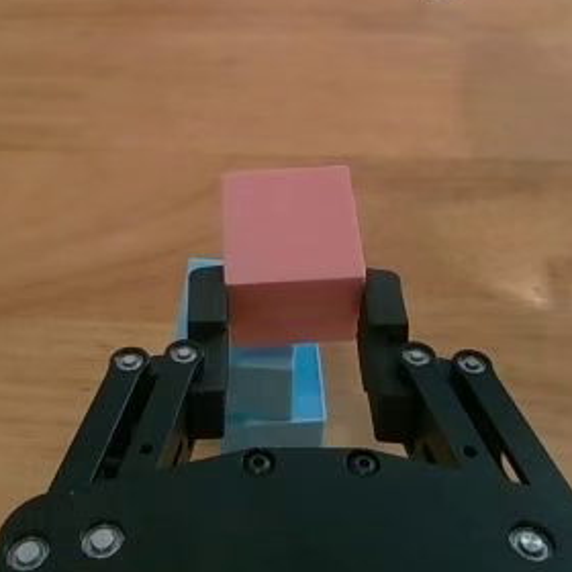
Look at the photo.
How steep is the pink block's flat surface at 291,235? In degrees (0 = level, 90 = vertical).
2 degrees.
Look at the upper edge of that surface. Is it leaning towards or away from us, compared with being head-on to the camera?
Away.
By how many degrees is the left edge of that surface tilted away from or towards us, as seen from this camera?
Towards by 1 degree.
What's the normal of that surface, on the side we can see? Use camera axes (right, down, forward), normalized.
x=0.01, y=-0.50, z=-0.87
